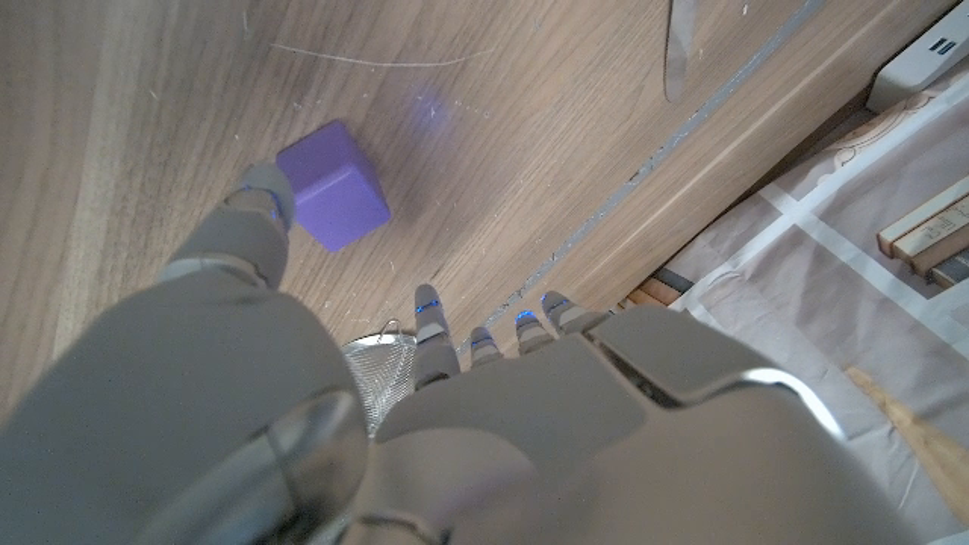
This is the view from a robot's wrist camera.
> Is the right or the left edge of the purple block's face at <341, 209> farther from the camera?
the right edge
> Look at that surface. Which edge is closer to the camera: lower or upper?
the upper edge
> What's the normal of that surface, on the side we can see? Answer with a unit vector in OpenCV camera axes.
(0.40, 0.72, -0.56)
